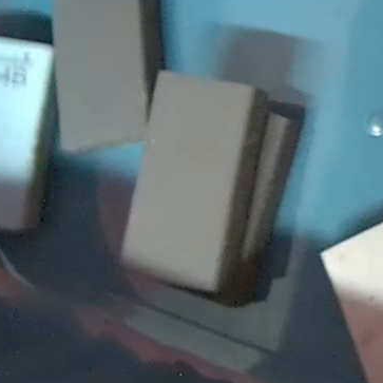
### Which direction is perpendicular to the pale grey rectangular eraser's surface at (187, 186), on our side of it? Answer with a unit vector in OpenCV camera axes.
[-0.49, -0.06, -0.87]

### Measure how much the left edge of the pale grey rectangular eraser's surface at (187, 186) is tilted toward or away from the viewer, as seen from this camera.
30° away.

